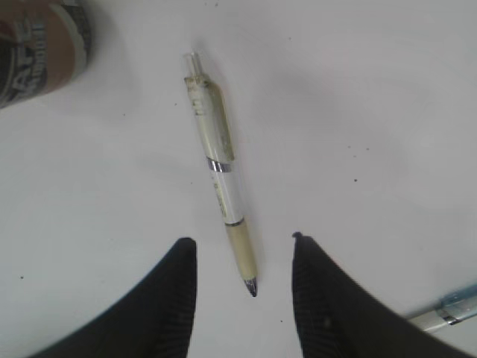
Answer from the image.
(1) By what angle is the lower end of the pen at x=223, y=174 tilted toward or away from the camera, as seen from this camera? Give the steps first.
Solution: Ends: lower x=254, y=296; upper x=193, y=52
Axis, upper to lower (right, down, forward): [0.22, 0.91, 0.35]
Result: 21° away
